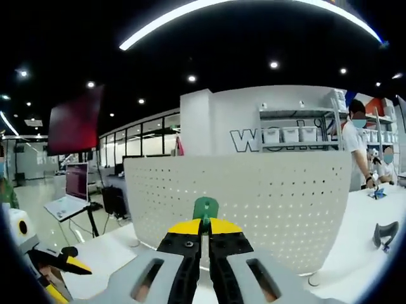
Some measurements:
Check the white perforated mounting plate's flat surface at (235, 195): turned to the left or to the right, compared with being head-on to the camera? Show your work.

Normal (right, down, forward): [-0.42, 0.00, -0.91]
Result: left

